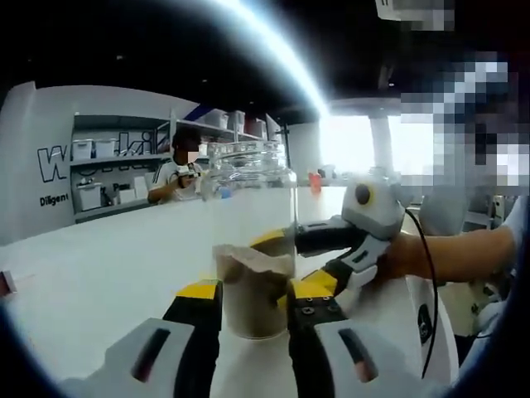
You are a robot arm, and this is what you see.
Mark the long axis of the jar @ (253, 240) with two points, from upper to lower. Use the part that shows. (251, 141) and (256, 338)
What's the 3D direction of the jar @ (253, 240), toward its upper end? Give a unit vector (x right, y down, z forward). [-0.01, -0.99, -0.10]
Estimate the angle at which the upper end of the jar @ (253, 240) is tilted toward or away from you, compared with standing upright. 2 degrees away
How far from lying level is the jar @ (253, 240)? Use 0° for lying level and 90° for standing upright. 86 degrees
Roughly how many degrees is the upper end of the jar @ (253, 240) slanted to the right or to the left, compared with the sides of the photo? 1 degree left
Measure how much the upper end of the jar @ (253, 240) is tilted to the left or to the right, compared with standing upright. 3 degrees right
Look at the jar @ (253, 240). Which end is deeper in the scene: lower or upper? lower
